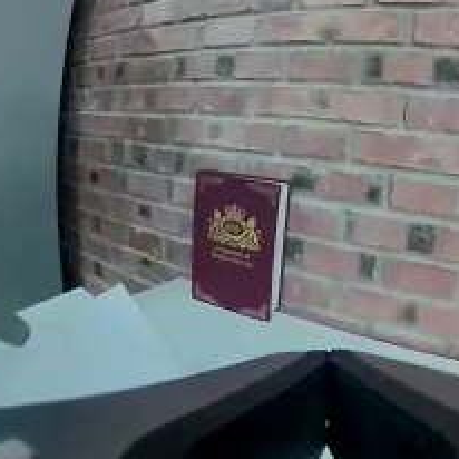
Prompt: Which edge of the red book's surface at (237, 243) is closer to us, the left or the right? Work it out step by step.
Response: Normal (right, down, forward): x=-0.57, y=0.18, z=-0.80
Result: the right edge

